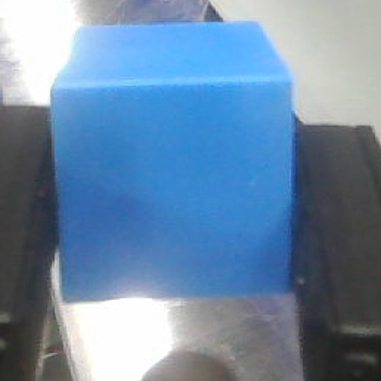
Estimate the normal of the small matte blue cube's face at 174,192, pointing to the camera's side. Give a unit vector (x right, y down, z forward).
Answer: [0.03, 0.45, -0.89]
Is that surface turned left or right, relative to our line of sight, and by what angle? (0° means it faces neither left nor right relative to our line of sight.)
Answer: 1° right.
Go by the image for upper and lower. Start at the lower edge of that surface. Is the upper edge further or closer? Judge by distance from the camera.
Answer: Closer.
